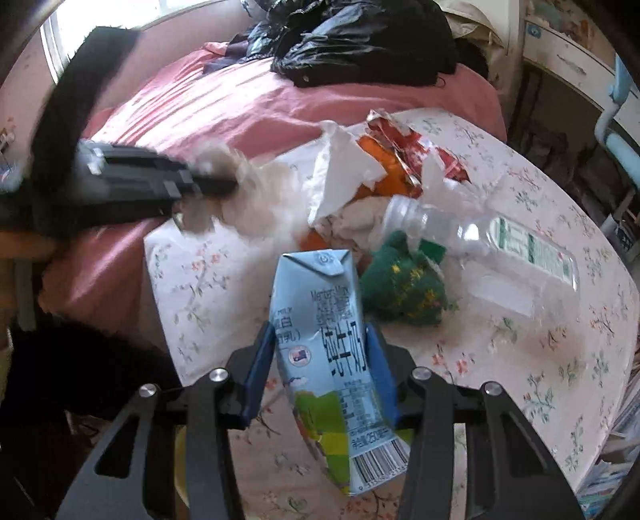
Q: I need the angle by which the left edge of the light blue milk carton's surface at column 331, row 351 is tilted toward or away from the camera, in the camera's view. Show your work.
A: Normal (right, down, forward): [0.00, -0.43, -0.90]
Result: Toward by 3 deg.
